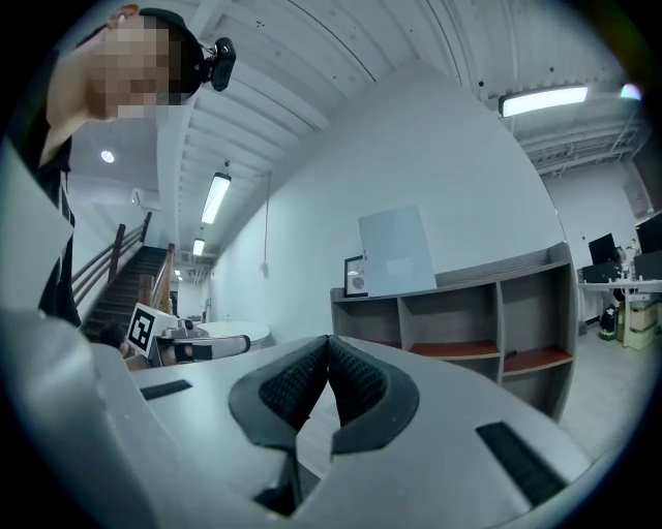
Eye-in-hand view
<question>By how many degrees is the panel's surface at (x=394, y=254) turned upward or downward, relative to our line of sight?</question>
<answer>12 degrees up</answer>
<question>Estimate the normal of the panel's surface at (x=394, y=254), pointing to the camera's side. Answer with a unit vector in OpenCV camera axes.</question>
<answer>[-0.40, -0.14, -0.90]</answer>
